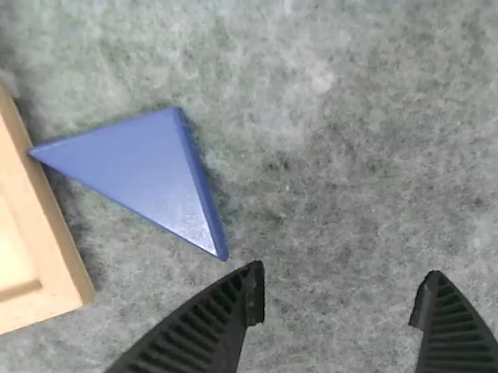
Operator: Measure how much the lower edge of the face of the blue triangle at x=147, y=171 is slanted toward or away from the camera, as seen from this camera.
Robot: 5° away from the camera
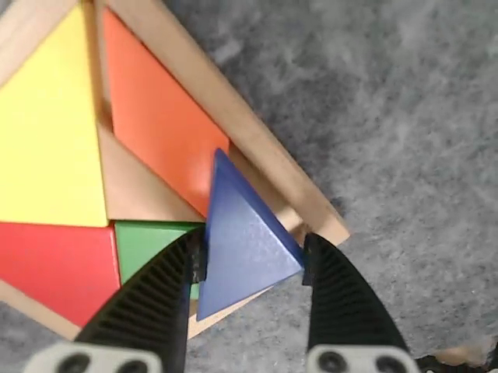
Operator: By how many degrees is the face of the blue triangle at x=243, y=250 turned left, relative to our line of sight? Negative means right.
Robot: 13
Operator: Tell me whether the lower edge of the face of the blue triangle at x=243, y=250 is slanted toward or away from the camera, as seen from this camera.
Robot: Away from the camera
